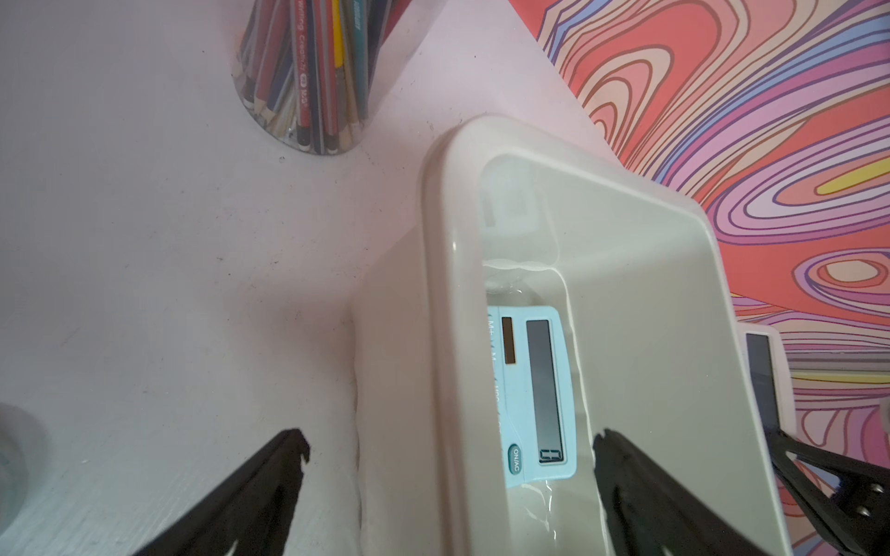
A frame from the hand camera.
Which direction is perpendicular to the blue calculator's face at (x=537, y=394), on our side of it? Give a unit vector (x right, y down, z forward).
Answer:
[0.48, -0.20, -0.85]
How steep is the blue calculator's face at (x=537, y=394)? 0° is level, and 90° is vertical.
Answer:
6 degrees
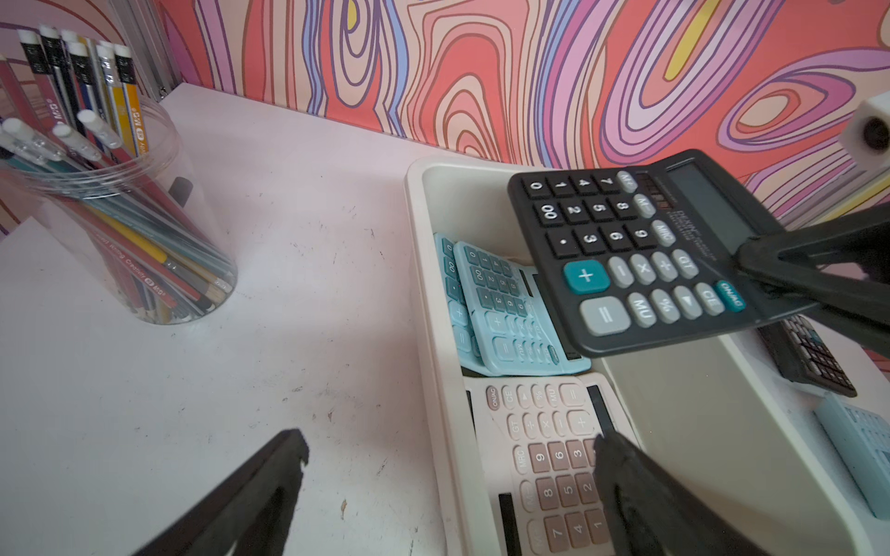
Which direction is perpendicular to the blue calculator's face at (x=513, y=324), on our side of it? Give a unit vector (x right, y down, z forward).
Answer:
[0.59, -0.44, -0.68]
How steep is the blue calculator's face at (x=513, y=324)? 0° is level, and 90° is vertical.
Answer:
22 degrees
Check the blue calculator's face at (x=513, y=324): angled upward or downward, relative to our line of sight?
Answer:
Up
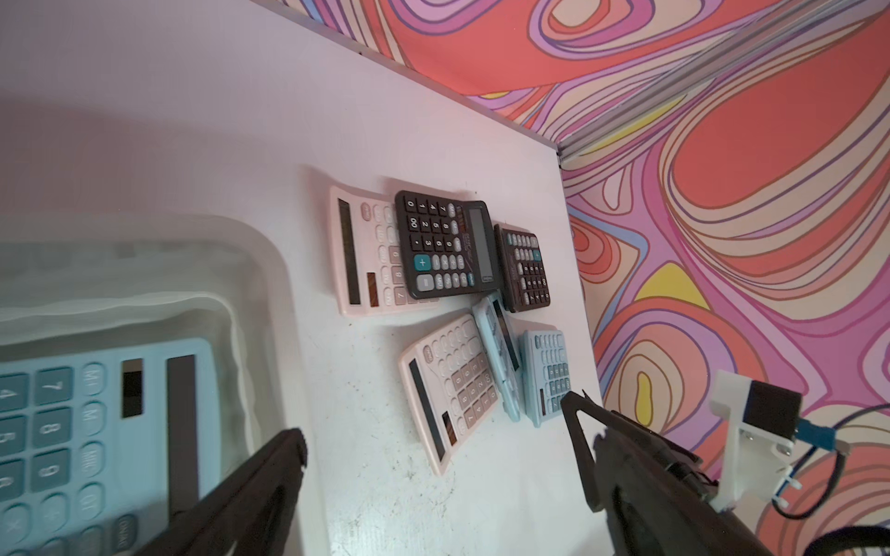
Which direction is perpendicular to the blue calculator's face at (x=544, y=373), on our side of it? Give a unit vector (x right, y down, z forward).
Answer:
[0.69, -0.19, -0.70]
